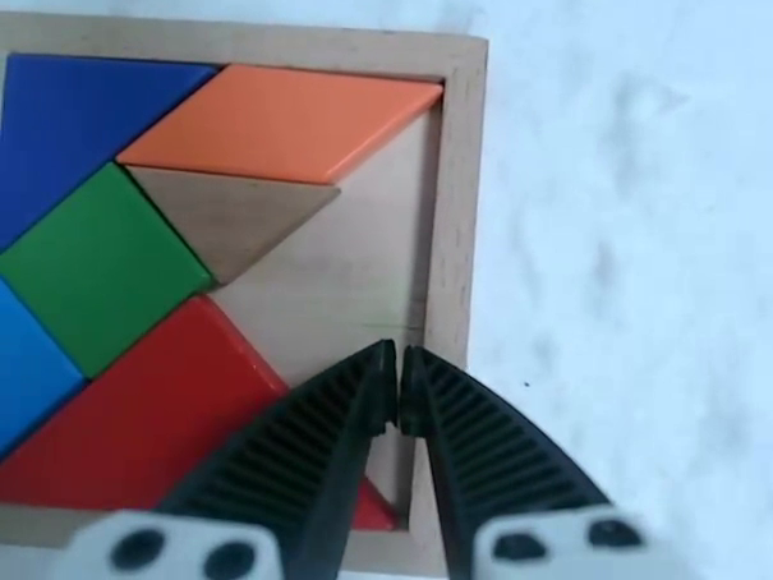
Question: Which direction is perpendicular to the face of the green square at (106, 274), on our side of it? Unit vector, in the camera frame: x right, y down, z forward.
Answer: (-0.04, -0.02, -1.00)

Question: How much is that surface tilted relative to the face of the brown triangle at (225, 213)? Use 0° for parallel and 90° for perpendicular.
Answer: 2°

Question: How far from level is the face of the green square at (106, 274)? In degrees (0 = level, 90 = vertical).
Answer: 1°

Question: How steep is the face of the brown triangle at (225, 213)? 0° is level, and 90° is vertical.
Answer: 3°

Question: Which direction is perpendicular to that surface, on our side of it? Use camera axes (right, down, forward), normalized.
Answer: (-0.02, 0.02, -1.00)

